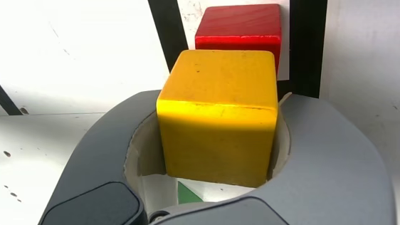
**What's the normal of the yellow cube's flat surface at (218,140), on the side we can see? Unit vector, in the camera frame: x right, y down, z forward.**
x=-0.19, y=0.57, z=-0.80

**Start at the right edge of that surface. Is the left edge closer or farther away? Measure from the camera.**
Farther away.

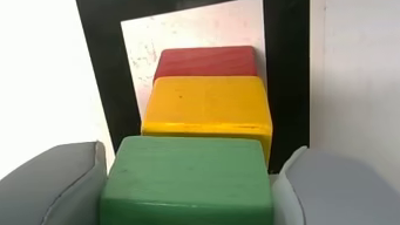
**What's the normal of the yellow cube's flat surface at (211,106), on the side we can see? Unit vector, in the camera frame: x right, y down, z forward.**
x=0.01, y=-0.91, z=-0.41

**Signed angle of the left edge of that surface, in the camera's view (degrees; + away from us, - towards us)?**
-4

